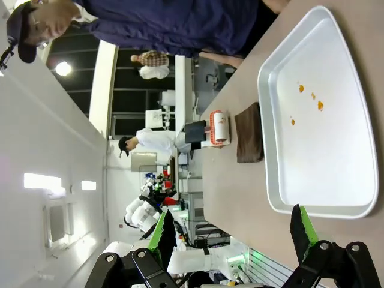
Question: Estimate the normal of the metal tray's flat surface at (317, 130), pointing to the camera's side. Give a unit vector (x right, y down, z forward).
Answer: (-0.98, -0.01, -0.19)

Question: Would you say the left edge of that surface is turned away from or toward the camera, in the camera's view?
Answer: Away from the camera

